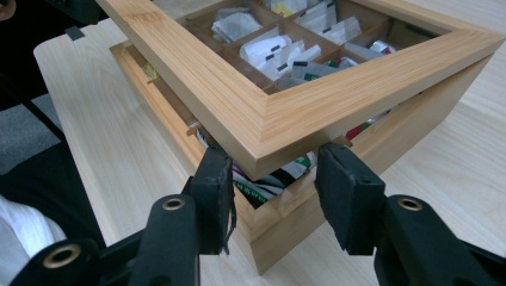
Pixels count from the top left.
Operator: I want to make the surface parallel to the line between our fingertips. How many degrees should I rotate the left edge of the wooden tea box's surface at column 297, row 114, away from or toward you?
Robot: turn it away from me by 4°
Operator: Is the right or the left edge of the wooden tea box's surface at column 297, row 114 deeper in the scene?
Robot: the right edge
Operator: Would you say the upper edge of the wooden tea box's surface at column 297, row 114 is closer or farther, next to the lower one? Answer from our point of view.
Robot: farther
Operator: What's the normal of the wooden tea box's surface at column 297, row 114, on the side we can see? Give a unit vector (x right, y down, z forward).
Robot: (0.08, -0.71, -0.70)
